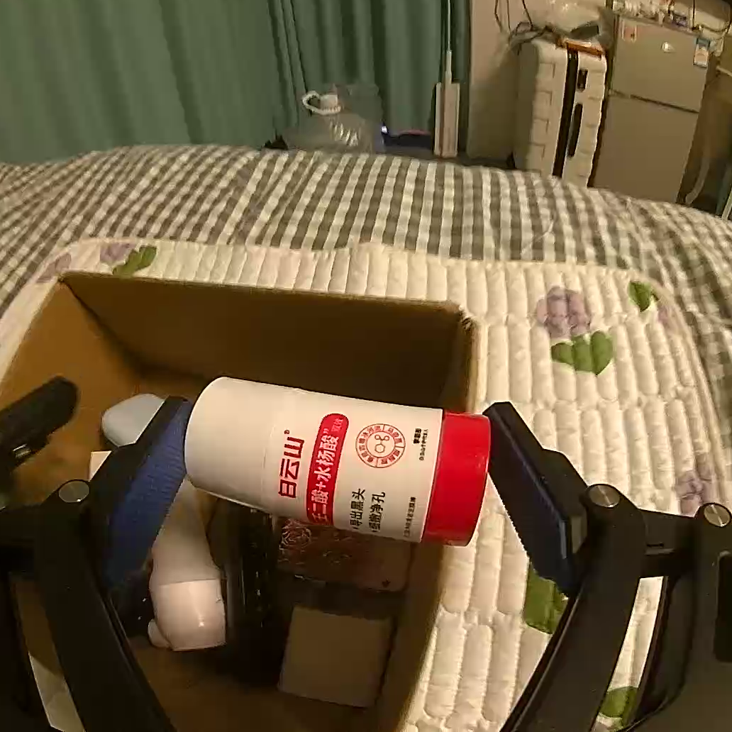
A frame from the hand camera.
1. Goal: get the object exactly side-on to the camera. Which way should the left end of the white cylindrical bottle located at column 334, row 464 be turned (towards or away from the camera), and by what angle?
turn it 13° towards the camera
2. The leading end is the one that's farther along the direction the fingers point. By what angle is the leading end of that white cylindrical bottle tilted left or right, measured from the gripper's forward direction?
75° left
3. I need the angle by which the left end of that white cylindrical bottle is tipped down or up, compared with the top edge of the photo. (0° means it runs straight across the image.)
11° up
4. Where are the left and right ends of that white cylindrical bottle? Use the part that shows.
column 187, row 428 and column 485, row 486
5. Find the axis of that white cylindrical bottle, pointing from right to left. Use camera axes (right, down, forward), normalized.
(-0.98, -0.14, 0.17)
